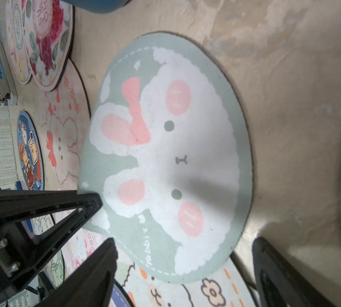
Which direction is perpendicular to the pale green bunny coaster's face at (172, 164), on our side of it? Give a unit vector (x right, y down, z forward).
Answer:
(-0.60, 0.11, -0.79)
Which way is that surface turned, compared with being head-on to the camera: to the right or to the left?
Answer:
To the left.
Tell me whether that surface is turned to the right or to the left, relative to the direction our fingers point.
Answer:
To the left.
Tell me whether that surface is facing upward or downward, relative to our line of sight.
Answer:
Downward.
